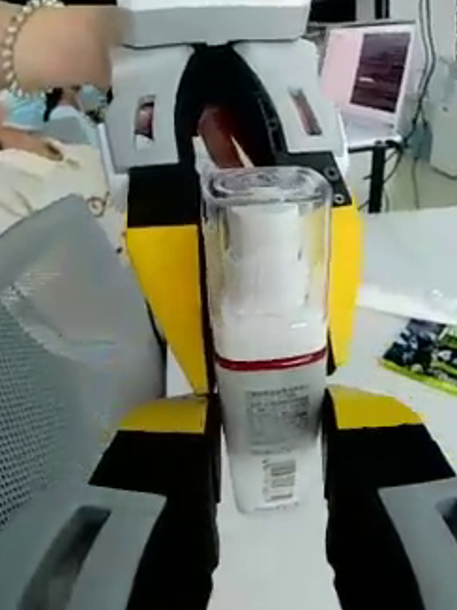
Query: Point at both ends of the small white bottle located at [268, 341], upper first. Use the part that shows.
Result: [267, 167] and [270, 511]
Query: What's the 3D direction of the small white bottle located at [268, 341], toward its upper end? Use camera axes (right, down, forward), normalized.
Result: [-0.04, -0.90, -0.43]
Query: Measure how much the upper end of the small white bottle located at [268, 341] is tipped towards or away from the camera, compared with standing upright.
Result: Away from the camera by 8 degrees
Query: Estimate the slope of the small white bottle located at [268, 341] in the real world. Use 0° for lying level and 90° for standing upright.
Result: 82 degrees
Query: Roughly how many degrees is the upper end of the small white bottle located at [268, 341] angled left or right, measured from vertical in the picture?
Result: 0 degrees
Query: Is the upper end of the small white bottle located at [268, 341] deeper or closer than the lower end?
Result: Closer
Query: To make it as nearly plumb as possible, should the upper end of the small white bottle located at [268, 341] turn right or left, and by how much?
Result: Turn it left by 1 degree
